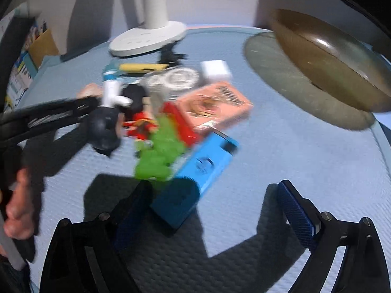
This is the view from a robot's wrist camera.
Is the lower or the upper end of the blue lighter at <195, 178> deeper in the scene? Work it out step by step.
Ends: upper <228, 135>; lower <162, 220>
Axis, lower to upper (right, down, forward): x=0.61, y=-0.72, z=0.33
Result: The upper end

